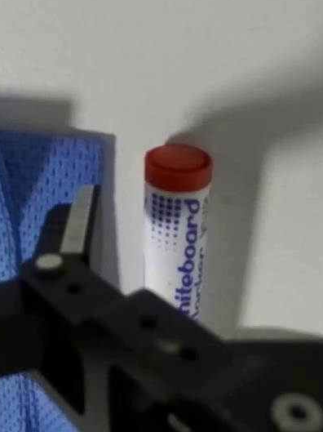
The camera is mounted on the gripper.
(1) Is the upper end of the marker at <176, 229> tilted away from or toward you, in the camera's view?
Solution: toward me
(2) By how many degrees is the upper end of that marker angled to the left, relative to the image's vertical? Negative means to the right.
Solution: -2
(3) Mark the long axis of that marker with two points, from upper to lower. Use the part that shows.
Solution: <179, 144> and <173, 318>
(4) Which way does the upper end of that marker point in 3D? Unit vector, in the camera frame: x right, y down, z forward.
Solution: [0.02, -0.85, -0.52]
